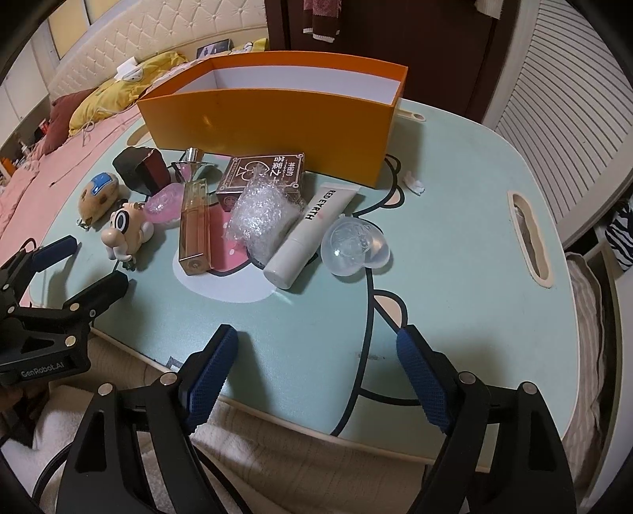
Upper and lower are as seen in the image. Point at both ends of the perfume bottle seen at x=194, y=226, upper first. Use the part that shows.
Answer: x=194, y=179 and x=197, y=274
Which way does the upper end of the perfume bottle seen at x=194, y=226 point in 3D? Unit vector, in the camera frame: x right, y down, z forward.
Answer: [-0.29, -0.86, 0.42]
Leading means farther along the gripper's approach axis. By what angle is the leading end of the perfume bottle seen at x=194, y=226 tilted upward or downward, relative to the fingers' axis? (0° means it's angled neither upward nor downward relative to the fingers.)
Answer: 51° up.
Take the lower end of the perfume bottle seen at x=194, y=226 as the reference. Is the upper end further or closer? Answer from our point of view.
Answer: Further.
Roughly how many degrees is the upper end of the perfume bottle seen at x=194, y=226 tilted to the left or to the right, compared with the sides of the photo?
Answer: 2° left.
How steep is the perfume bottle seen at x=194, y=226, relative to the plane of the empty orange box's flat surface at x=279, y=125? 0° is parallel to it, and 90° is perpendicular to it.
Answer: 53°.
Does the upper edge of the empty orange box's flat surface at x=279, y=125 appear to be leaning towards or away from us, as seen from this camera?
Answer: Towards.
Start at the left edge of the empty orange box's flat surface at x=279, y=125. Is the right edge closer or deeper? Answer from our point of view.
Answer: Closer.
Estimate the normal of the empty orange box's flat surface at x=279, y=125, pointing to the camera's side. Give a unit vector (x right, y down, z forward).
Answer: [-0.33, 0.82, -0.47]
